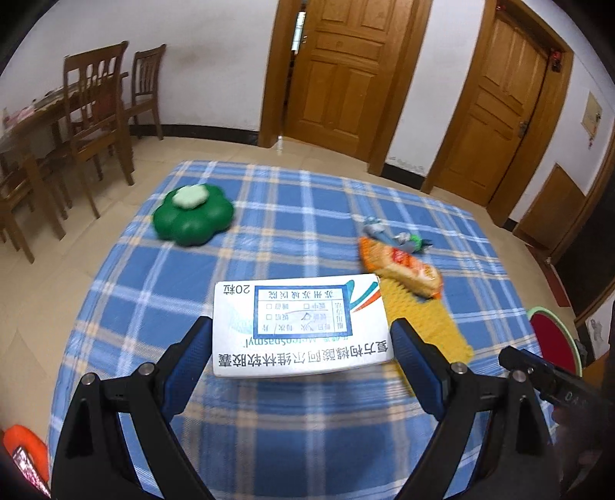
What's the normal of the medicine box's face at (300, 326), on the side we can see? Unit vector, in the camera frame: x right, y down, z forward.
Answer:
[0.10, -0.53, -0.84]
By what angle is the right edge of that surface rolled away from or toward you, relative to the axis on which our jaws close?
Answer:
4 degrees away from me
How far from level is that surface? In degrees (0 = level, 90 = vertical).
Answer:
12 degrees
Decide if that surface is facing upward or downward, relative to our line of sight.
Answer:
upward
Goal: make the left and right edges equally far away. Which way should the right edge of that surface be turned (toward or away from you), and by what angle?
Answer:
turn it 4 degrees toward me
